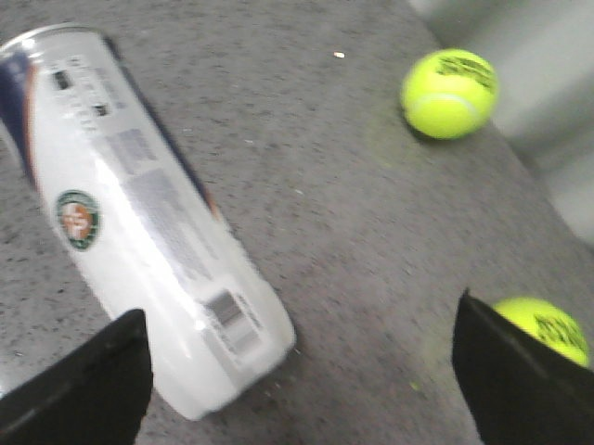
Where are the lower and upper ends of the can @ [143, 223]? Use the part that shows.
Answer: [249, 387] and [20, 35]
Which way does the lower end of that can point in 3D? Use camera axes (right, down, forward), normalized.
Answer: [0.56, 0.82, -0.07]
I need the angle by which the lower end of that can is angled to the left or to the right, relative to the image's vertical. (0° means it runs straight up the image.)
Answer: 33 deg to the right
